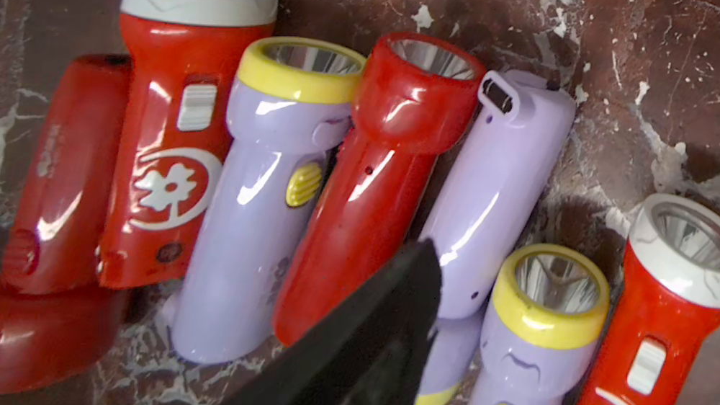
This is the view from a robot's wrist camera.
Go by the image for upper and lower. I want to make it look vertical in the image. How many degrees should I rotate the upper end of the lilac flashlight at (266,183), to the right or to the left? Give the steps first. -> Ends: upper (314,40); lower (207,363)
Result: turn it left by 18 degrees
